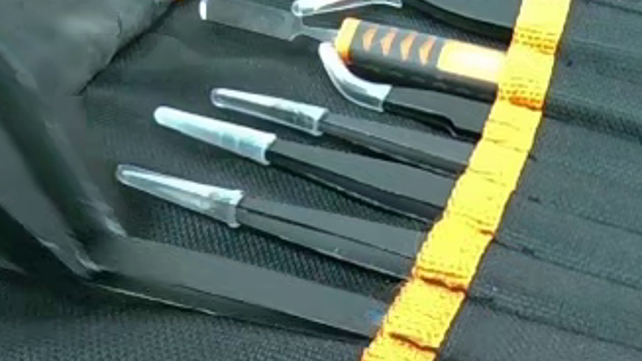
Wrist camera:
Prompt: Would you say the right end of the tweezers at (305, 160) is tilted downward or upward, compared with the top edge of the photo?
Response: down

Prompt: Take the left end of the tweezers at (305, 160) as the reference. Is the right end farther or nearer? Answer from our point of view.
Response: nearer

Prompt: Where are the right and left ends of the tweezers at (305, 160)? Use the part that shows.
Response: (447, 203) and (154, 114)

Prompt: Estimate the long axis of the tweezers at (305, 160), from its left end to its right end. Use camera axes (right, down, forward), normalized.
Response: (0.89, 0.26, -0.39)

